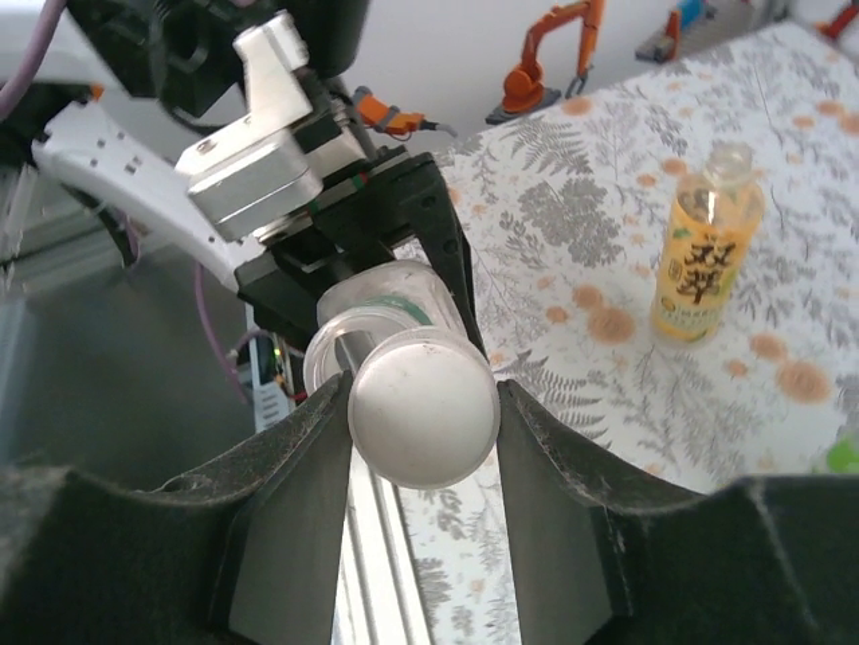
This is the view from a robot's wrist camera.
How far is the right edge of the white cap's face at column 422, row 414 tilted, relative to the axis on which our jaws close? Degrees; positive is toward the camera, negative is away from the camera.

3

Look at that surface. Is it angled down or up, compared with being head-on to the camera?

down

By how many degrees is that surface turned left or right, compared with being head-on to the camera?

left by 4°

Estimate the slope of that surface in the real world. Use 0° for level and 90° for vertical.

42°

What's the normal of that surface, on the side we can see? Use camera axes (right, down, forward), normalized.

[-0.06, 0.13, -0.99]

